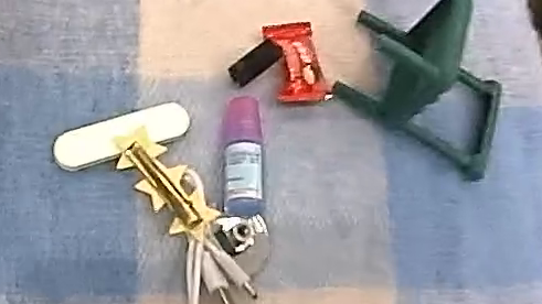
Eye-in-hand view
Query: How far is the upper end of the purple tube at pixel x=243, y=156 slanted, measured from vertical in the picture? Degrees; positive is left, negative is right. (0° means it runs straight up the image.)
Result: 2
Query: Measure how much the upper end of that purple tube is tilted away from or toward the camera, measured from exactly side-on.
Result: away from the camera by 29°
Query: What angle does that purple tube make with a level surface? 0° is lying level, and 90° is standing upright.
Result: 10°
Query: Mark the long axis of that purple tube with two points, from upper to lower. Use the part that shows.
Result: x=241, y=96 and x=244, y=216
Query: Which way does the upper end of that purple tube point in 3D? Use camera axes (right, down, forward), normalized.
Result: x=-0.04, y=-0.87, z=0.49
